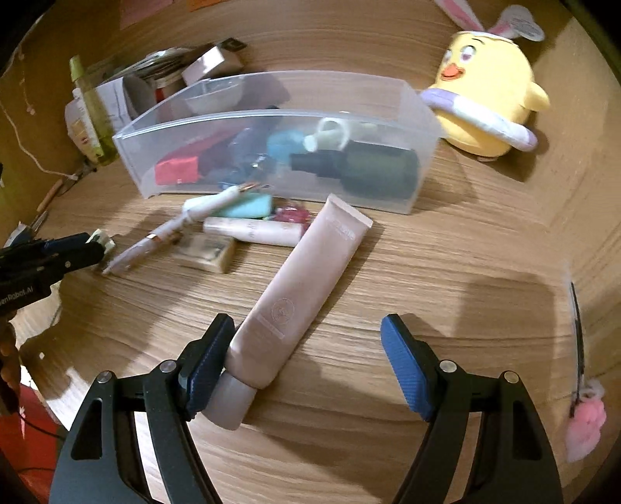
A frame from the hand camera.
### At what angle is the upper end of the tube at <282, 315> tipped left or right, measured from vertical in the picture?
Right by 33°.

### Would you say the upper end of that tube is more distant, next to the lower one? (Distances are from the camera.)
Yes.

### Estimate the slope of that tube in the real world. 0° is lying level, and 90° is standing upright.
2°.

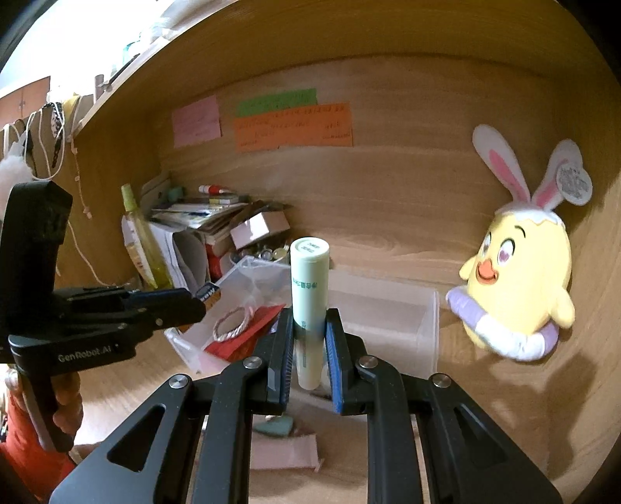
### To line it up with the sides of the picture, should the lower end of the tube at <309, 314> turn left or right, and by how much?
Turn it right by 1°.

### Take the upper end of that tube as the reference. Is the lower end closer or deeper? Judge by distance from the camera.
Deeper.

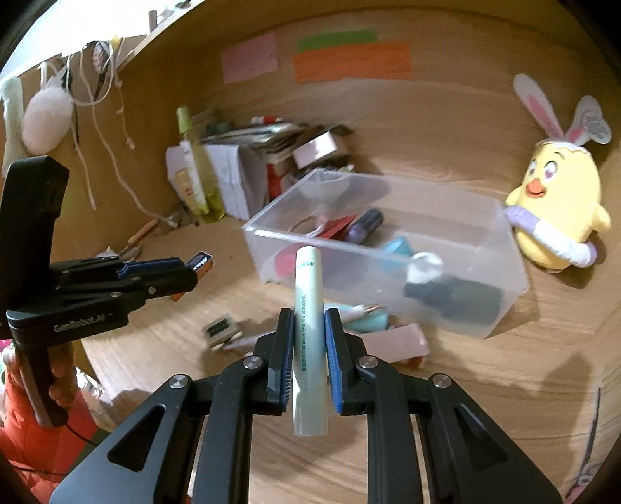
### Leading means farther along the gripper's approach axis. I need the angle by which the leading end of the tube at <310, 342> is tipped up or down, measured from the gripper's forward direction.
Up by 42°.

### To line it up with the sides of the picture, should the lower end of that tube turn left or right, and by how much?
0°.

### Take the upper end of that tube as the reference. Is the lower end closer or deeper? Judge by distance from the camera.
Closer.

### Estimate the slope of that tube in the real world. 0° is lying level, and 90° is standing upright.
18°.

